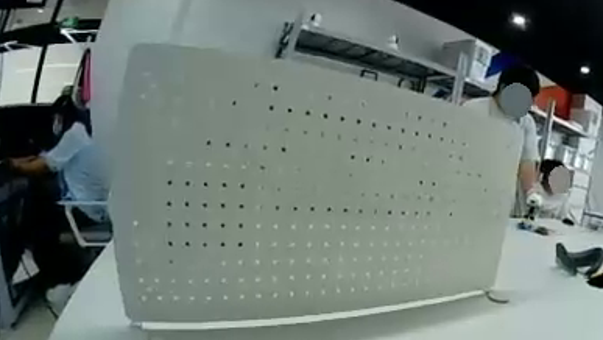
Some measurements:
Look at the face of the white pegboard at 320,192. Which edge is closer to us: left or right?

Left

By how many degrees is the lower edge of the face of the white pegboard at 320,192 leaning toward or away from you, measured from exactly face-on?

11 degrees away

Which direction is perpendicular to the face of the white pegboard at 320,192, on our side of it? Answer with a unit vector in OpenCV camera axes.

[0.24, 0.12, -0.96]

